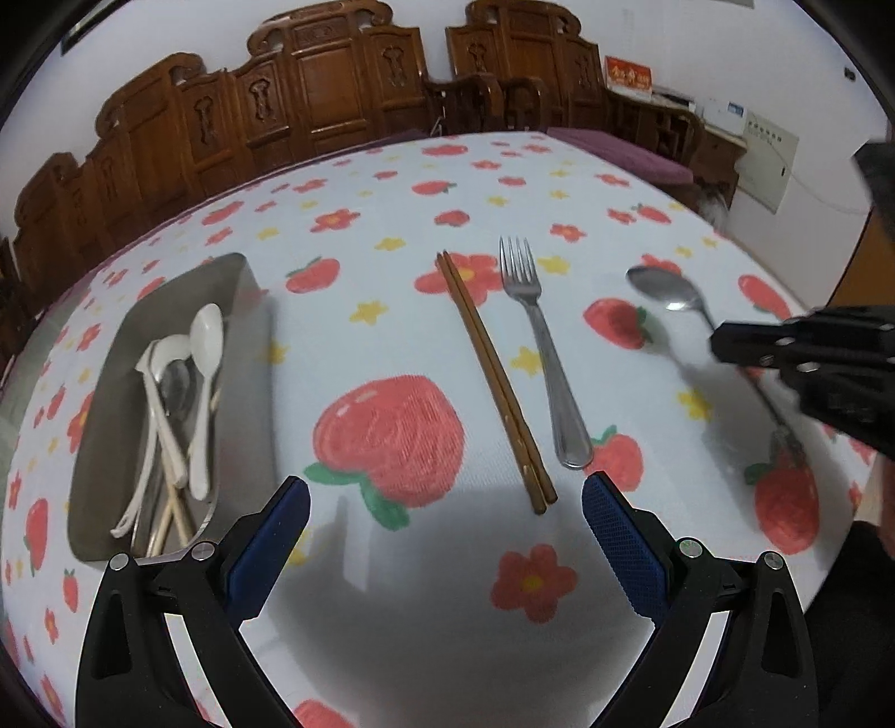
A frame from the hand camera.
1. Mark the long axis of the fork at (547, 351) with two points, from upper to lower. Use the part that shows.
(505, 236) and (580, 469)
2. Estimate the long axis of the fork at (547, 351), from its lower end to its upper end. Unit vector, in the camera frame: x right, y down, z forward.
x=-0.06, y=-0.76, z=0.65
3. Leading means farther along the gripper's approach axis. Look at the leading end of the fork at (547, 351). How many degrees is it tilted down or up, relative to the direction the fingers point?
37 deg up
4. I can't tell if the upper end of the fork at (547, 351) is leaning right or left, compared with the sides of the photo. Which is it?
Left
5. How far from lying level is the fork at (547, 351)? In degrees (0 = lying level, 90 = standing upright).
0 deg
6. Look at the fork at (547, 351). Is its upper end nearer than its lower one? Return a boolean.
False
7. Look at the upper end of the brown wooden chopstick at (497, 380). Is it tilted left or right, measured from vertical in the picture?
Left
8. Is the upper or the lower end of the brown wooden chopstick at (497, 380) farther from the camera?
The upper end
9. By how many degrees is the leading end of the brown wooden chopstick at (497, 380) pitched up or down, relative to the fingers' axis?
36 deg up
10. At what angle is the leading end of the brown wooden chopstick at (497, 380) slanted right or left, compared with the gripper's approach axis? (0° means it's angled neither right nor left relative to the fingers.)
16 deg left
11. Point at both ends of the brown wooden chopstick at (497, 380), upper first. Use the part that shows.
(442, 252) and (547, 511)
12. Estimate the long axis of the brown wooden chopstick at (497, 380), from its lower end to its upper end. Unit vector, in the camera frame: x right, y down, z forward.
x=-0.23, y=-0.74, z=0.64
